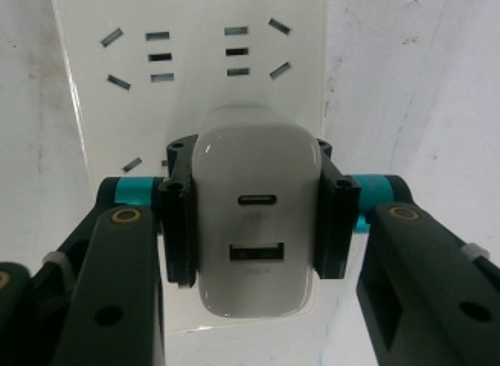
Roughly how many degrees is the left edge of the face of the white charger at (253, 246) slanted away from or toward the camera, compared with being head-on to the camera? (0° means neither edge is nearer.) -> Toward the camera by 4°
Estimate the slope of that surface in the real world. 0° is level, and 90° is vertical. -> 7°
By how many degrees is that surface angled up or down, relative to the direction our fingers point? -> Down by 1°
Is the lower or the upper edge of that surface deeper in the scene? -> The lower edge
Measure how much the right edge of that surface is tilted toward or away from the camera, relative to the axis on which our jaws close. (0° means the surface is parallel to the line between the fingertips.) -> Toward the camera by 2°
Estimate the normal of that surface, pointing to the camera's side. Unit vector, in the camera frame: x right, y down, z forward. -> (0.06, 0.32, -0.95)
